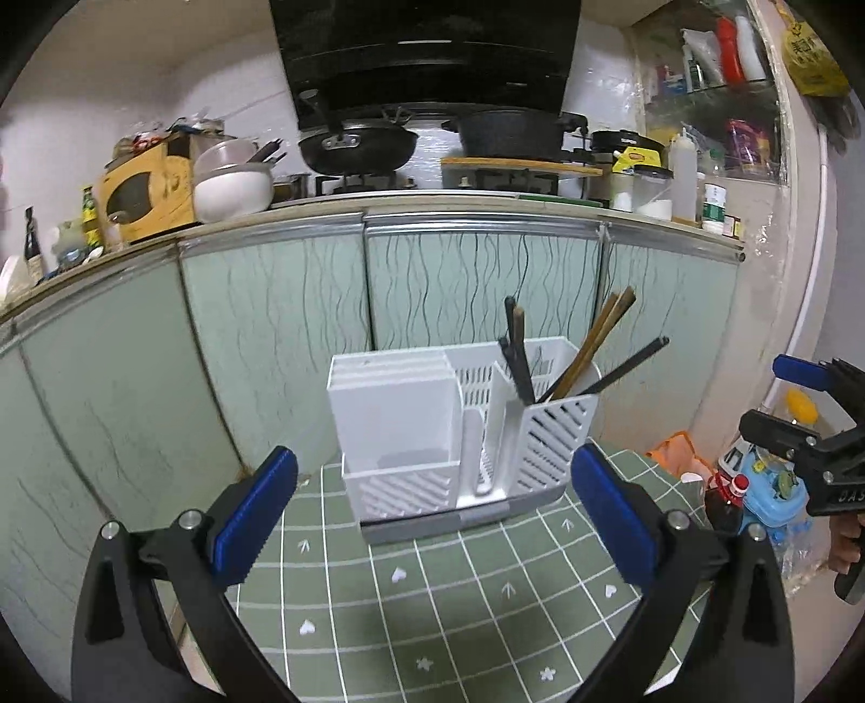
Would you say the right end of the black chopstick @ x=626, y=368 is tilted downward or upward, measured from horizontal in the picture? Up
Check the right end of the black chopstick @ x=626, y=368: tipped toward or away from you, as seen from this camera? Toward
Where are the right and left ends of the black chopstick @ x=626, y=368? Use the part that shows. x=668, y=336 and x=582, y=397
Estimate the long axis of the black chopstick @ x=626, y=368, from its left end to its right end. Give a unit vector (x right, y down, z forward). (0.47, -0.55, -0.70)
